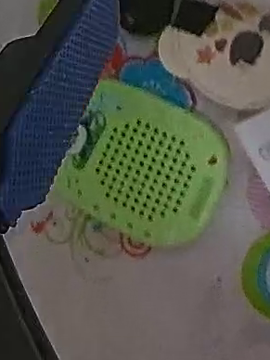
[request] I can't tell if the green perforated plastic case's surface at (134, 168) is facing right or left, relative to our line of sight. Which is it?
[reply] left
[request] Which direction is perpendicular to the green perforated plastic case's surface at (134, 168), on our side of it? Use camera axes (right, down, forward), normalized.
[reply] (-0.34, 0.11, -0.94)
